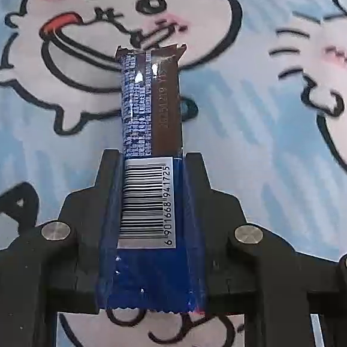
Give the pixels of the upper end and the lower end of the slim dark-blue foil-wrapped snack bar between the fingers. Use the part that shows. x=151, y=47 and x=152, y=313
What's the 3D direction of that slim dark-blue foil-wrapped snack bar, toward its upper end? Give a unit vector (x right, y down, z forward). (-0.04, -0.90, 0.44)
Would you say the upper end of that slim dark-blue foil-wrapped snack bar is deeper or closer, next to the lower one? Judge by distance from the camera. Deeper
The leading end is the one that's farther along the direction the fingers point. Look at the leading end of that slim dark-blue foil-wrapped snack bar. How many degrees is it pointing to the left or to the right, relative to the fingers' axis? 0 degrees
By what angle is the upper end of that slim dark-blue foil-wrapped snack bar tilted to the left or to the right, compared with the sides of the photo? 0 degrees
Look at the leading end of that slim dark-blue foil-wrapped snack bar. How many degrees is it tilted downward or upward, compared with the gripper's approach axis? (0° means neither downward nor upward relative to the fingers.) 33 degrees up
